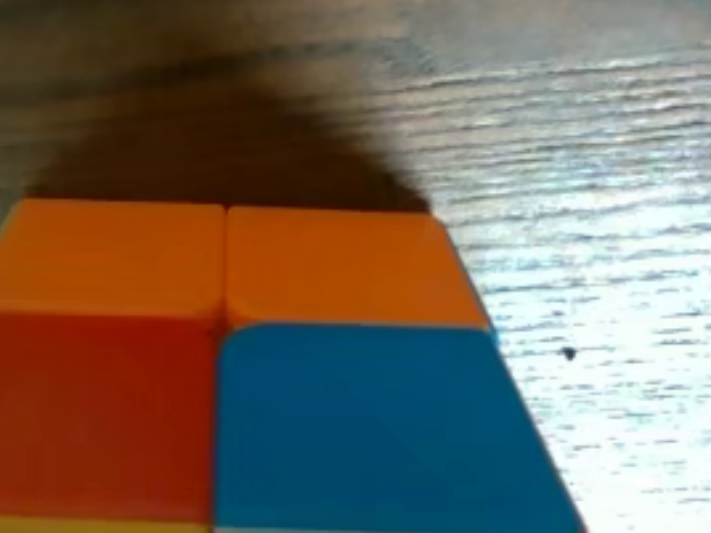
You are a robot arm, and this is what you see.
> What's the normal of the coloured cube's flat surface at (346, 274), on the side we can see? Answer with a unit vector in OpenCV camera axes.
(0.12, -0.86, -0.50)
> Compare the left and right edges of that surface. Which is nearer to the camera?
The left edge
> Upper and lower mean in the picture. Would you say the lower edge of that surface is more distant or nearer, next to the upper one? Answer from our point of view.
Nearer
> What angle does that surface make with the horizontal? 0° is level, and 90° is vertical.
88 deg
